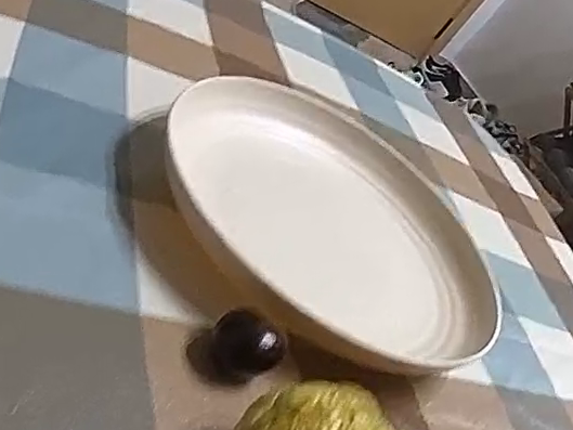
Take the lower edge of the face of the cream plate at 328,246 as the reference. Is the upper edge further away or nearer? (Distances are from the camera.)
further away
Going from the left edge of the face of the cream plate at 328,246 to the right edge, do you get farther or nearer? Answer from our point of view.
farther
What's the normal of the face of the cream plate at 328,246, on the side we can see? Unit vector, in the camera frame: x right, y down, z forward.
[0.53, -0.67, -0.52]
